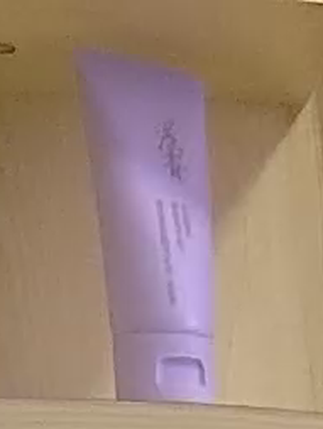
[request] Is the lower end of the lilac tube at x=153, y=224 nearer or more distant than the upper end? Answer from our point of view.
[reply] nearer
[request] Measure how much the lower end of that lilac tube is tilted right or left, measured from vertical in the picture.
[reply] 4° right
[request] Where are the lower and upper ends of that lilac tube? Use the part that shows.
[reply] x=163, y=400 and x=137, y=50
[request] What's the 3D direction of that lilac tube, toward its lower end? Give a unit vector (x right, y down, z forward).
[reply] (0.02, 0.96, -0.28)
